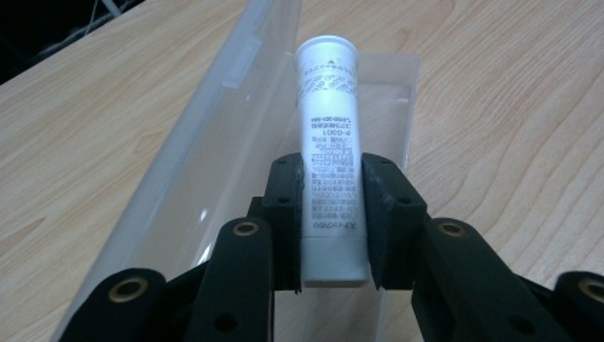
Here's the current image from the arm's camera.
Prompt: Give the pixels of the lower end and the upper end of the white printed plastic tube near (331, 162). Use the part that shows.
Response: (336, 285) and (326, 35)

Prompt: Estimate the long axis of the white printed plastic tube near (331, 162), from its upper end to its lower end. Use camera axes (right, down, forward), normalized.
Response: (0.00, 0.94, -0.34)

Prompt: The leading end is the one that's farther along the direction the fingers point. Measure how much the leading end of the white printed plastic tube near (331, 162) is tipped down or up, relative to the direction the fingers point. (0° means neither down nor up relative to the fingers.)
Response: 53 degrees up

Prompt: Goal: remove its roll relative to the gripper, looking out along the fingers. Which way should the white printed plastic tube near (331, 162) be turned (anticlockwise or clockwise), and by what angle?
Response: 0 degrees

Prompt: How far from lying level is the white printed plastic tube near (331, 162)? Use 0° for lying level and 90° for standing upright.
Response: 12 degrees

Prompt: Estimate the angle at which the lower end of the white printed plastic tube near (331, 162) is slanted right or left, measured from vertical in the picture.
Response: 2 degrees right

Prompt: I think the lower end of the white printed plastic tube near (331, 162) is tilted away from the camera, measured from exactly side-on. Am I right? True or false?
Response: False

